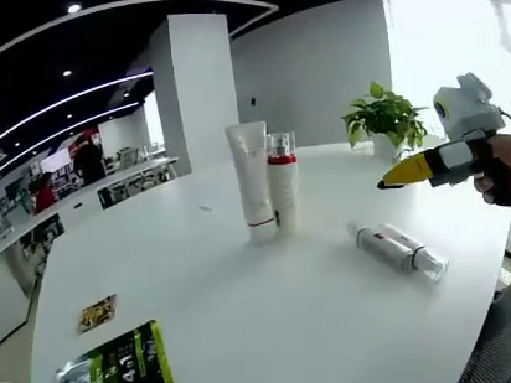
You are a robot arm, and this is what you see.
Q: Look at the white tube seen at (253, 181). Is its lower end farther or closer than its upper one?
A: Farther
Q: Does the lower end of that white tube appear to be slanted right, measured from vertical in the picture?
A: Yes
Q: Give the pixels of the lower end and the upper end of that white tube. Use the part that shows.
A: (262, 239) and (243, 123)
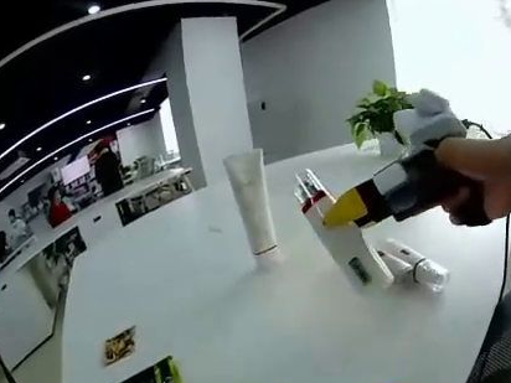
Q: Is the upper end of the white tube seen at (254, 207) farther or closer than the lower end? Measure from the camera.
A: Closer
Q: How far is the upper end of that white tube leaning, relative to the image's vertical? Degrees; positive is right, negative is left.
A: -14
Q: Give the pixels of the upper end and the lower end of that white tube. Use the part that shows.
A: (240, 152) and (269, 262)
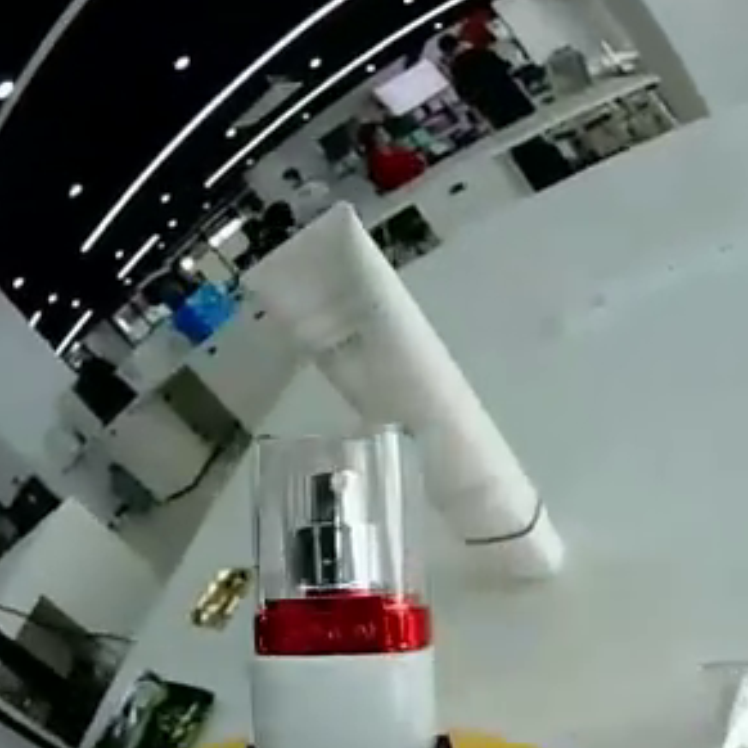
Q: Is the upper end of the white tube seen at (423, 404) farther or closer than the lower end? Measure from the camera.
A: Closer
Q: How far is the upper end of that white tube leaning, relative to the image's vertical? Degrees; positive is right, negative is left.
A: -37
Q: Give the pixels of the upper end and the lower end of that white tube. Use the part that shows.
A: (292, 237) and (545, 579)
